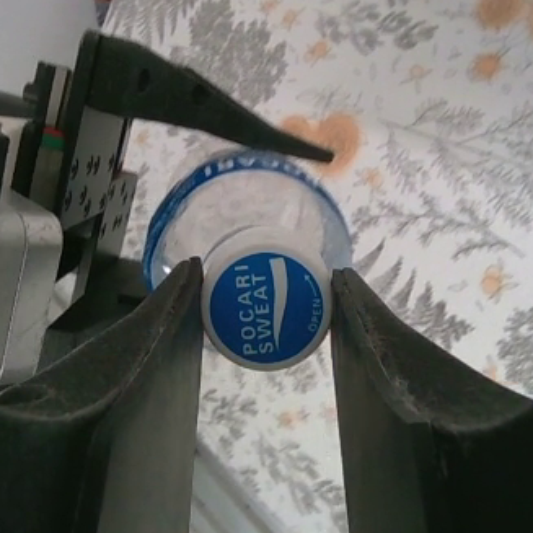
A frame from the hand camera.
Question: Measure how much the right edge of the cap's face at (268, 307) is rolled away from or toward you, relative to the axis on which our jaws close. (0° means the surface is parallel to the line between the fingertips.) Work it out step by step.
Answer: Normal (right, down, forward): x=0.03, y=0.22, z=-0.97
Line between the fingertips: x=1.00, y=0.01, z=-0.02
Result: Away by 3 deg

